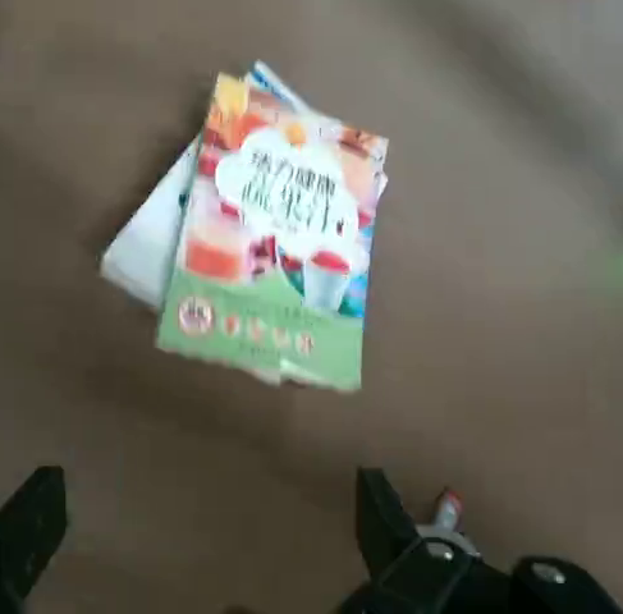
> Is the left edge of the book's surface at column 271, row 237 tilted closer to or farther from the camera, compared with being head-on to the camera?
Closer to the camera
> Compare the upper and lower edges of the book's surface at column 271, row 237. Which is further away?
The upper edge
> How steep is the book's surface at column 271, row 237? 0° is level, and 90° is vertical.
6 degrees
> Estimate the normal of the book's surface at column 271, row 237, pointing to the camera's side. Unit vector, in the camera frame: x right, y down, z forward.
x=0.43, y=-0.20, z=-0.88
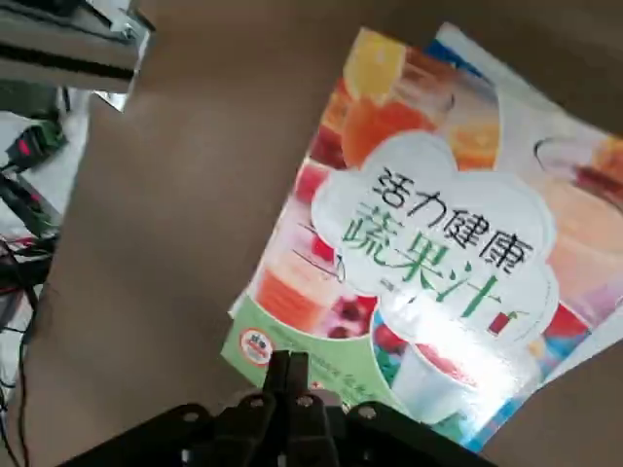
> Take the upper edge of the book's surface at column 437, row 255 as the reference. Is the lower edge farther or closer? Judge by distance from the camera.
Farther
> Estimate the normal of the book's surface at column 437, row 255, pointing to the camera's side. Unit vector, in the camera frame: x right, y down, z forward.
x=-0.42, y=0.20, z=-0.89
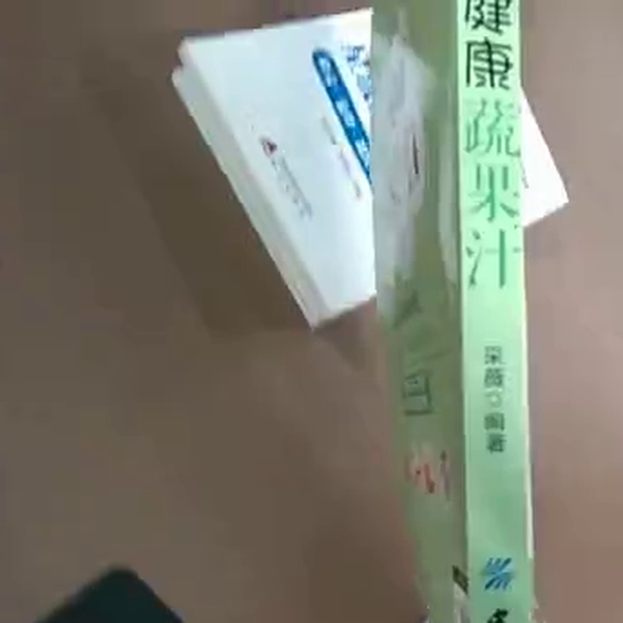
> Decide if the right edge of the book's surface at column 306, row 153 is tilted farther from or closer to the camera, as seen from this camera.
Farther from the camera
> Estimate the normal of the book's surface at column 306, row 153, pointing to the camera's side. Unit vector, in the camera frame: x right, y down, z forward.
x=0.34, y=-0.19, z=-0.92
